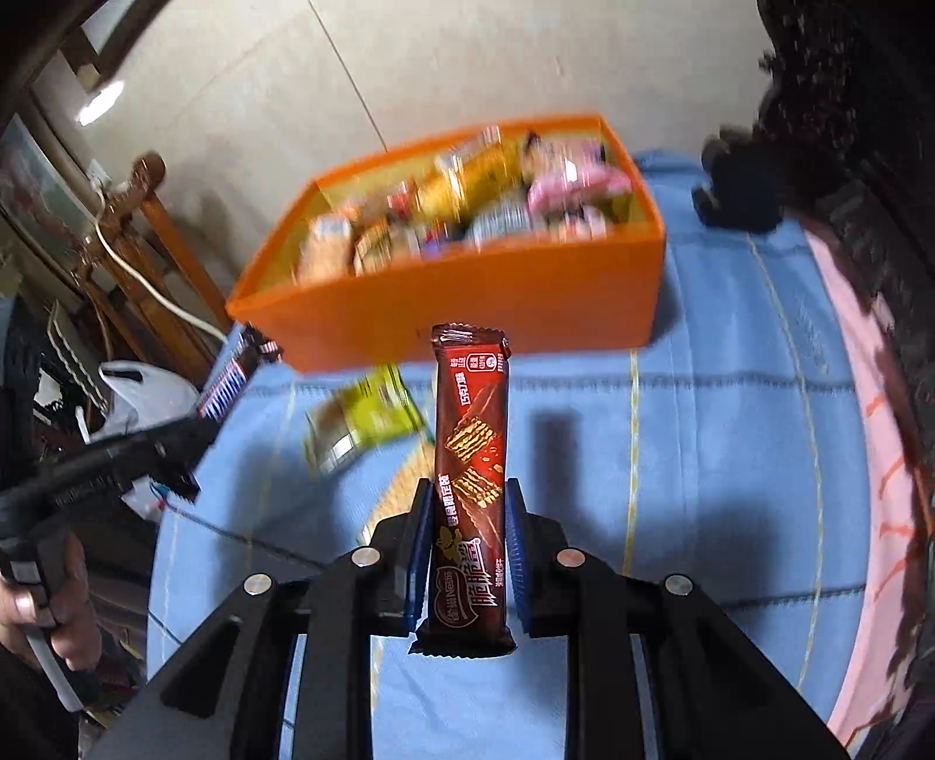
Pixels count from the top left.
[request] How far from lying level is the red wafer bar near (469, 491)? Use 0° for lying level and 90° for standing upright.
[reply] 7 degrees.
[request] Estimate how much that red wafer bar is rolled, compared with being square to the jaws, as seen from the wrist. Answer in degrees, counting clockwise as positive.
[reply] 2
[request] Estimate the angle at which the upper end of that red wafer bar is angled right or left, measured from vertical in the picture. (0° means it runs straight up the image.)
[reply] 2 degrees right.
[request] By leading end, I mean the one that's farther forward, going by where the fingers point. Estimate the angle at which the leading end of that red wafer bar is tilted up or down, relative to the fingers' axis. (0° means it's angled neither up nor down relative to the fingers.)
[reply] 54 degrees up.
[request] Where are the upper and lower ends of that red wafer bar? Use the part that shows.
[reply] (474, 324) and (465, 656)
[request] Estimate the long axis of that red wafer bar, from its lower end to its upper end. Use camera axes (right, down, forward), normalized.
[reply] (0.03, -0.92, 0.40)
